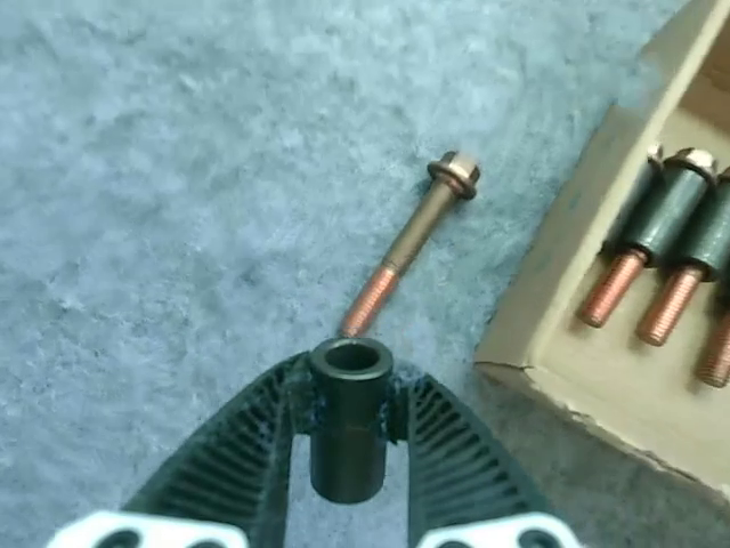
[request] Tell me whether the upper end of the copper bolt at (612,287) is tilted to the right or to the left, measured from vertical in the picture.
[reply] Right
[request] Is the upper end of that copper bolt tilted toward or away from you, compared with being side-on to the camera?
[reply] Away
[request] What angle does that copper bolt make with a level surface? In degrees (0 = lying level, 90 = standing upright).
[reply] 5°
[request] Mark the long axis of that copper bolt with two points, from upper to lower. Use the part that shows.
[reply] (638,249) and (586,324)
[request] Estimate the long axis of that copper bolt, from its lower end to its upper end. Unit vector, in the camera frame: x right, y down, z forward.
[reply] [0.60, -0.80, 0.08]
